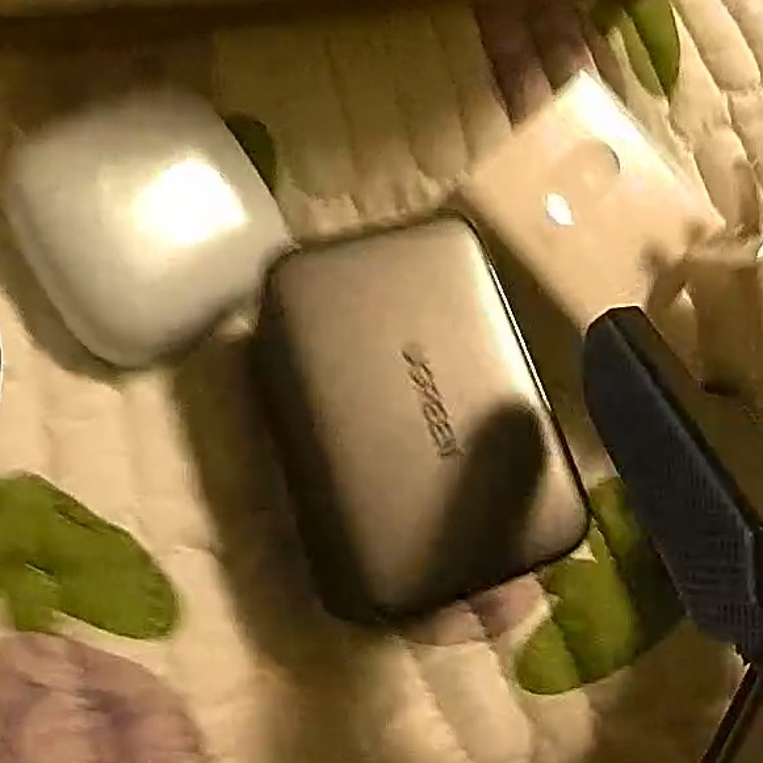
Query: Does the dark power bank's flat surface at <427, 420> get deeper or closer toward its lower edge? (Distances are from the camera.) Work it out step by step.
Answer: Normal (right, down, forward): [0.19, -0.23, -0.95]
Result: Closer.
